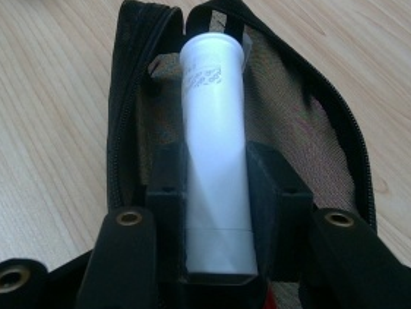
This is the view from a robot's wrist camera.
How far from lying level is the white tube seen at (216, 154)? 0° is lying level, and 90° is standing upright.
7°.
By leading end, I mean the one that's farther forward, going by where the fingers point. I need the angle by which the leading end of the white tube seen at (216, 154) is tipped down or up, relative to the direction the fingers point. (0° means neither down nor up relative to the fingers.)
Up by 52°.
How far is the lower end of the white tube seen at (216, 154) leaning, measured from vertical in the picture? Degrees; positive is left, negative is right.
-3
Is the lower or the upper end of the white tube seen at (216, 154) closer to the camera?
Lower.
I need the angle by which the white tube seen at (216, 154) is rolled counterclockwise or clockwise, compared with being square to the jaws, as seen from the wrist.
Counterclockwise by 1°.
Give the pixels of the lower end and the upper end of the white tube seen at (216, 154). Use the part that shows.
(221, 275) and (210, 33)
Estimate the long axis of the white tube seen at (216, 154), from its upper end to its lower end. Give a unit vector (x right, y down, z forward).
x=0.03, y=0.94, z=-0.35
